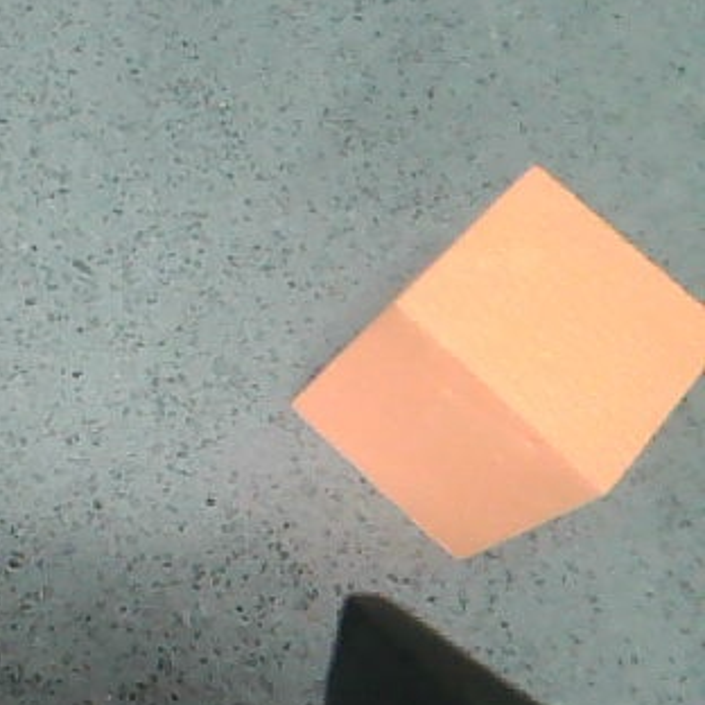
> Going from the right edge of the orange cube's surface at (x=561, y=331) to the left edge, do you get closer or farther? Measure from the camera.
closer
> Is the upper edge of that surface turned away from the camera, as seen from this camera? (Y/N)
Y
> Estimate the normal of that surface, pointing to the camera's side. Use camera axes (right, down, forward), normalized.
(0.42, -0.41, -0.81)
